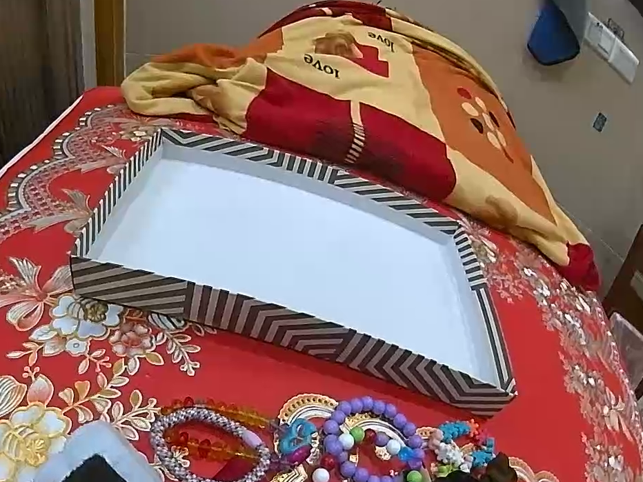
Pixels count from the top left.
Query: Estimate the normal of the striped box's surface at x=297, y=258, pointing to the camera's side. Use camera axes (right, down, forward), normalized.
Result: [0.34, -0.77, -0.55]
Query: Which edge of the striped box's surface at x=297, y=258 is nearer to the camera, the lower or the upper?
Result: lower
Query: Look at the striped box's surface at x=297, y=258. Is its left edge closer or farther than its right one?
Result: closer
